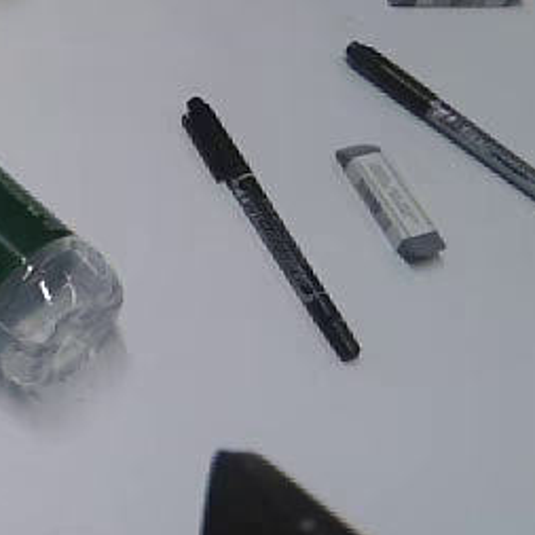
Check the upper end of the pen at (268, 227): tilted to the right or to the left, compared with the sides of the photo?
left

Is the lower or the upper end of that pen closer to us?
lower

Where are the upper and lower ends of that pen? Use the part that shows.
(188, 101) and (353, 358)

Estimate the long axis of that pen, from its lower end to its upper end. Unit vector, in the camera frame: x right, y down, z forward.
(-0.47, -0.80, 0.38)

